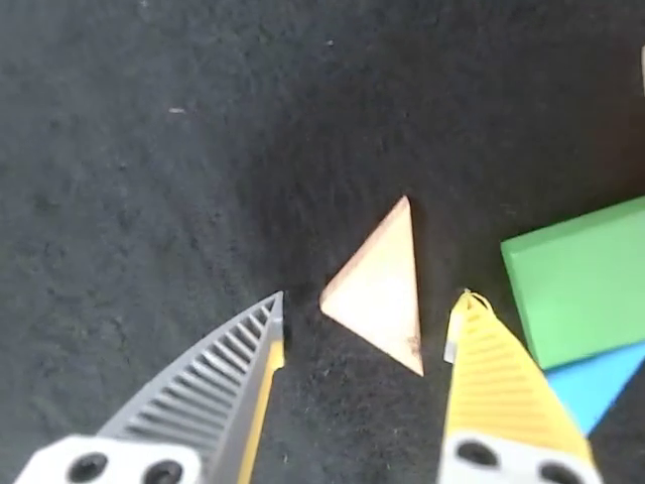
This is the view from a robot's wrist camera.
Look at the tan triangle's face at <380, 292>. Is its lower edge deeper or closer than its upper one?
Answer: deeper
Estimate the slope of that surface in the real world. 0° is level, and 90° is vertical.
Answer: 1°
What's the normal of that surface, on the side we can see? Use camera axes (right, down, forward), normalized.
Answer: (-0.02, 0.37, -0.93)
